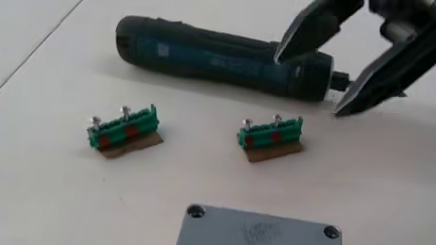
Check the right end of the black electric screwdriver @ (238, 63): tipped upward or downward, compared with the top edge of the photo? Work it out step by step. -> Ends: right (348, 89); left (115, 35)
Result: downward
